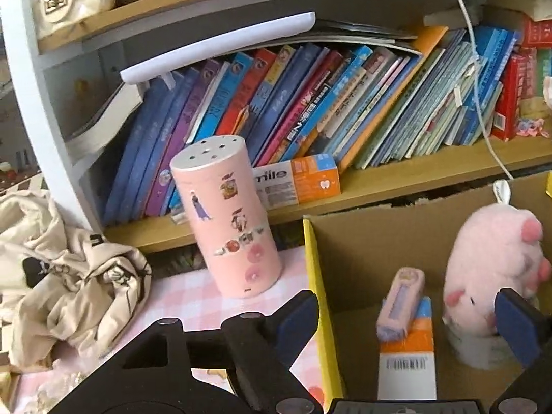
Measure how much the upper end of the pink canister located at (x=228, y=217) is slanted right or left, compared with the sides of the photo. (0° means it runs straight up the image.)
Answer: Left by 18 degrees.
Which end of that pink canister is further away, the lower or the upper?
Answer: Lower.
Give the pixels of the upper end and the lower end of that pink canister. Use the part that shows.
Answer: (x=206, y=138) and (x=255, y=294)
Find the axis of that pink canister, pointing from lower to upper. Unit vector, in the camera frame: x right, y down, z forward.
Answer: (-0.22, -0.87, -0.45)
